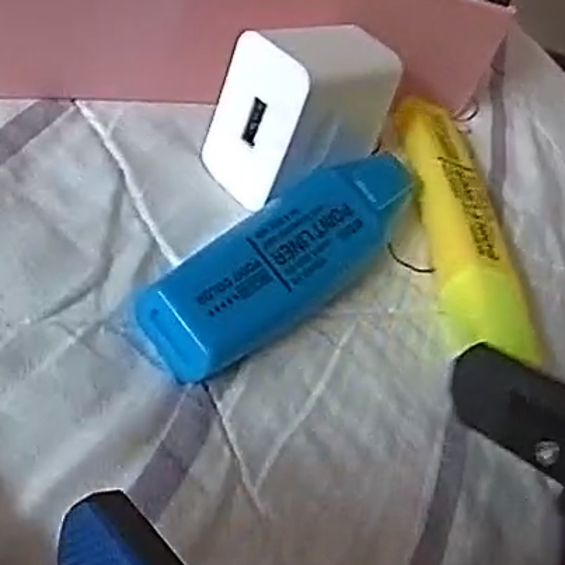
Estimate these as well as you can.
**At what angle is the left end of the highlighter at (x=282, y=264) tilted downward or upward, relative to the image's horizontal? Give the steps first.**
Ends: left (x=150, y=355); right (x=407, y=167)
Result: Downward by 36°

